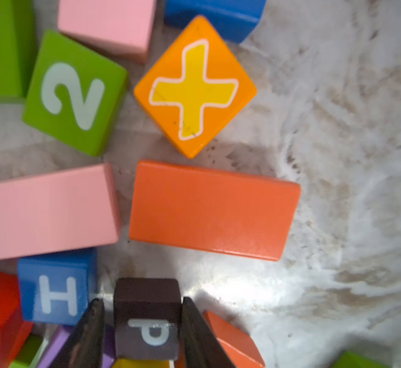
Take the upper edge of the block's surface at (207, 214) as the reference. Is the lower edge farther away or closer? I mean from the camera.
Farther away.

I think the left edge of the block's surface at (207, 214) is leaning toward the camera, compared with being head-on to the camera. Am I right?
Yep.

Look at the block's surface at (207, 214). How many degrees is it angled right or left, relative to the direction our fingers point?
2° left.

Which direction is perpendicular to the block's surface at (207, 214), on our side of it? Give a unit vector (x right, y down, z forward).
[0.22, 0.24, -0.94]

